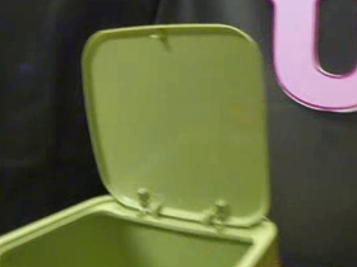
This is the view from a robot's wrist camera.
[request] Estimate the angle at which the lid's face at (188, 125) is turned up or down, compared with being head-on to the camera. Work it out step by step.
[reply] Normal (right, down, forward): x=-0.50, y=0.34, z=-0.80
Result: 22° down
